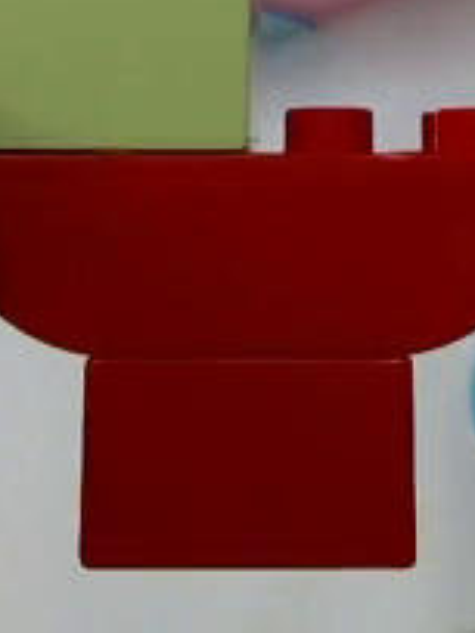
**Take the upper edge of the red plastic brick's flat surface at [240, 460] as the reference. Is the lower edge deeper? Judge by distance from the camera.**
Yep

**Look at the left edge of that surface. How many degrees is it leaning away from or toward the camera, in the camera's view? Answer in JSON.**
{"direction": "away", "degrees": 3}

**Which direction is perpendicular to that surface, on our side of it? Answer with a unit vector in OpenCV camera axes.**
x=-0.06, y=0.15, z=-0.99

